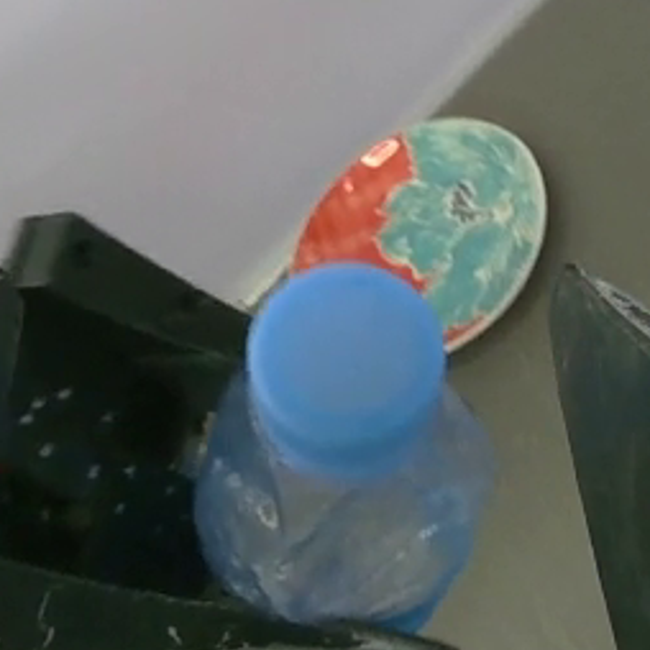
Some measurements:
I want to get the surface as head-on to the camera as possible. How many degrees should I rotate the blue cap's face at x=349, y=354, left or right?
turn it 6 deg left
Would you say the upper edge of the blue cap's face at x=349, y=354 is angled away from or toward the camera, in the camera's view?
away from the camera
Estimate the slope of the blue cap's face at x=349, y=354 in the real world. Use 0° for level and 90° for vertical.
39 deg
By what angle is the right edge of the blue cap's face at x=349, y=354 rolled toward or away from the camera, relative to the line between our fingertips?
2 deg away from the camera
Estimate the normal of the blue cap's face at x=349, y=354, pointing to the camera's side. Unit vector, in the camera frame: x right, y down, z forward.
(0.07, -0.38, -0.92)
